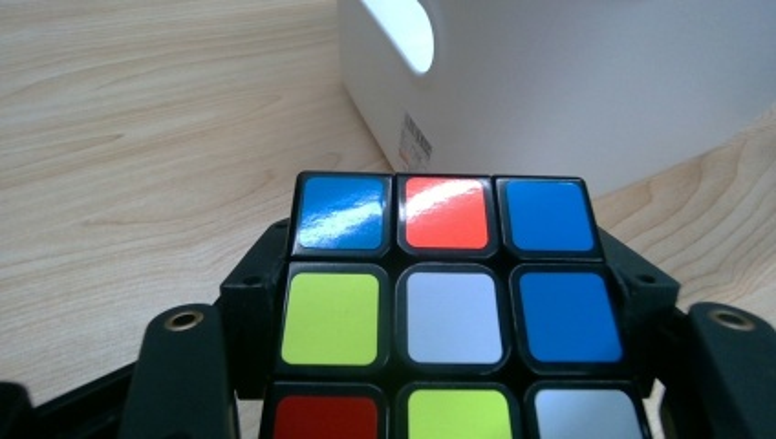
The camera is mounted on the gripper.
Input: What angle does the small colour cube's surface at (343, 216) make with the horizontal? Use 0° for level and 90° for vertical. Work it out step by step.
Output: Normal (right, down, forward): [-0.01, -0.48, -0.88]
Up: [0.11, -0.53, -0.84]
Result: 8°
